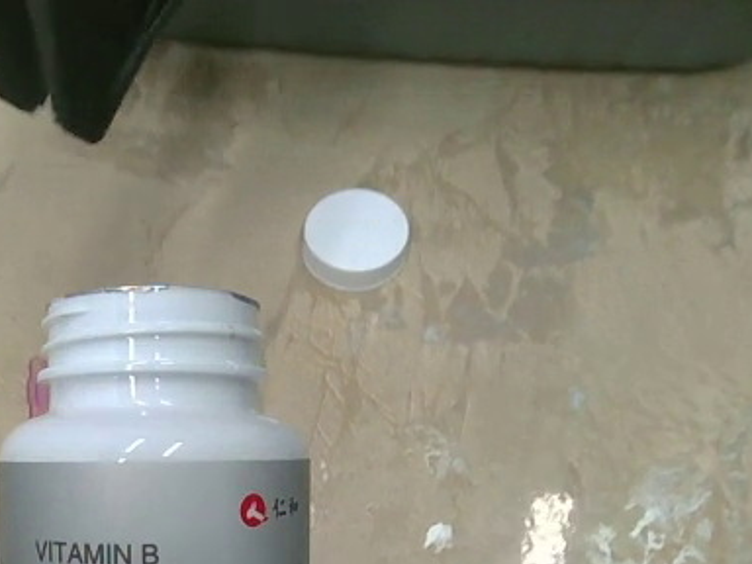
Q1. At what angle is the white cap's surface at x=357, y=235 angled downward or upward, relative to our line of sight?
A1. 37 deg up

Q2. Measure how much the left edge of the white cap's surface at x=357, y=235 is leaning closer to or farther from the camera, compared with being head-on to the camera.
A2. 2 deg closer

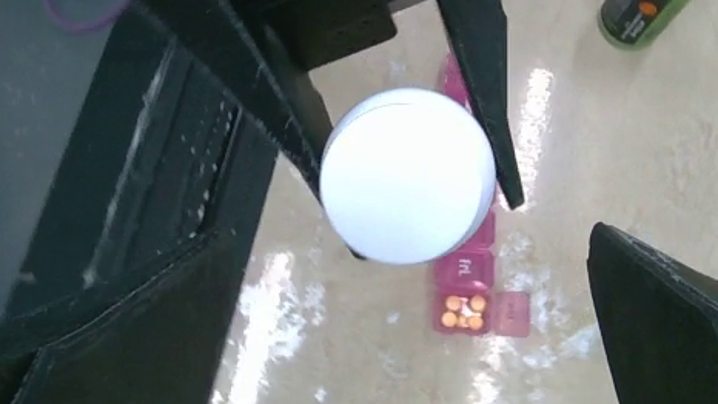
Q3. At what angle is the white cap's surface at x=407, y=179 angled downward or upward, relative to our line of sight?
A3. 8 deg down

